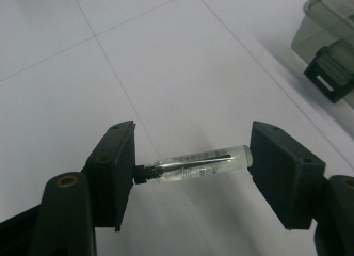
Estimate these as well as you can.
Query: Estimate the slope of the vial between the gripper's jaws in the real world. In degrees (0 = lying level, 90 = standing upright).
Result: 6°
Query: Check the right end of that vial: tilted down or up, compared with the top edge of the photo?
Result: up
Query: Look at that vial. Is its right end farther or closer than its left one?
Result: farther
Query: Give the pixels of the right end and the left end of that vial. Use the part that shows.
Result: (251, 155) and (146, 175)
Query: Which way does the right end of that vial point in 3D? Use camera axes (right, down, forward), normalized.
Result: (0.98, -0.17, 0.10)
